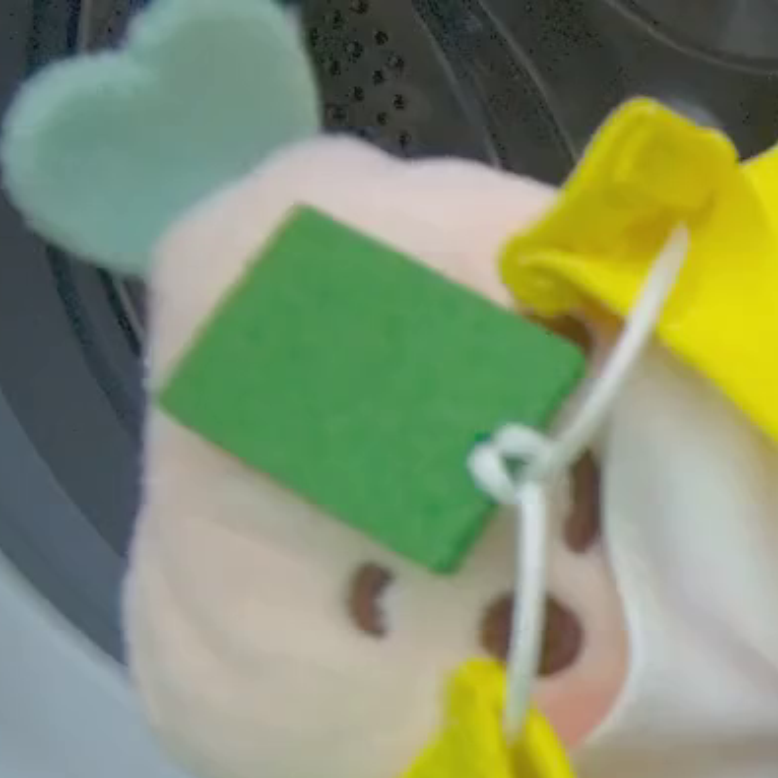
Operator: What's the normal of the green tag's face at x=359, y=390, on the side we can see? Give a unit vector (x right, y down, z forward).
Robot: x=-0.39, y=-0.33, z=-0.86
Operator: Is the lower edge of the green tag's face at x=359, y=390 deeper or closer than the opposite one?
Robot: closer
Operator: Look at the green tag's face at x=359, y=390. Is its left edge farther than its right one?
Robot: yep
